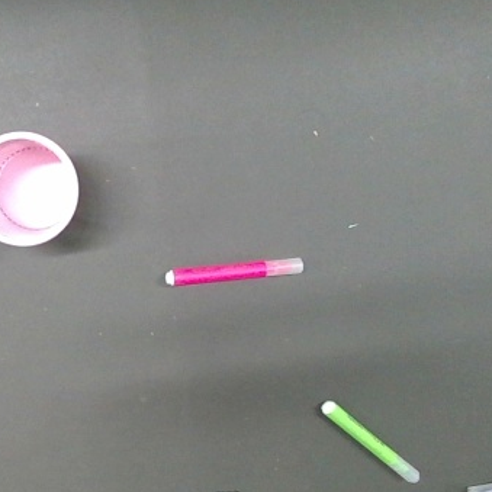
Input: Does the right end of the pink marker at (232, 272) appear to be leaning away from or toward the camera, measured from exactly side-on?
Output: Away from the camera.
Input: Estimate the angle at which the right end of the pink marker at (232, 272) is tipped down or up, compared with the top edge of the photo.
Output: 6° up.
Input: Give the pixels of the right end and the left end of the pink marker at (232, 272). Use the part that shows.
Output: (302, 265) and (165, 278)
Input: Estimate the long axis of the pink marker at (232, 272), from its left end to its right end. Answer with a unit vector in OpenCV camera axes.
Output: [0.96, -0.08, 0.26]
